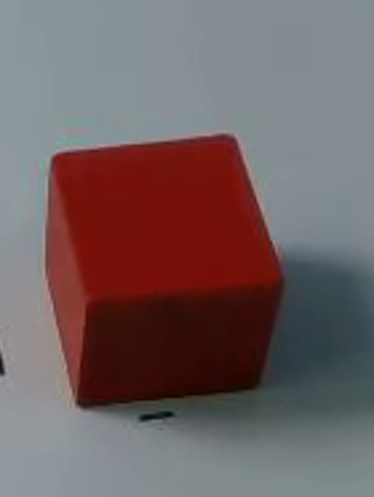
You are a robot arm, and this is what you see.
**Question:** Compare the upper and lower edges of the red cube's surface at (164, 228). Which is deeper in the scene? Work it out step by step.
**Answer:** Normal (right, down, forward): (0.07, -0.63, -0.77)
Result: upper

